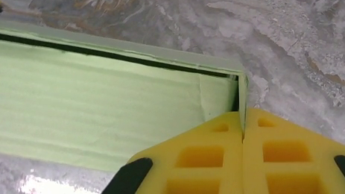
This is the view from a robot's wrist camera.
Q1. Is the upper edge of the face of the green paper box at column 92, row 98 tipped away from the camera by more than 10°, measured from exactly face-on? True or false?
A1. false

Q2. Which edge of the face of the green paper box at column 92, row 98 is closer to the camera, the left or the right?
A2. right

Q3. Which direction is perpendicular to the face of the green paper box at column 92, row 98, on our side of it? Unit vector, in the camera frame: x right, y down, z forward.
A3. [-0.28, 0.32, -0.91]

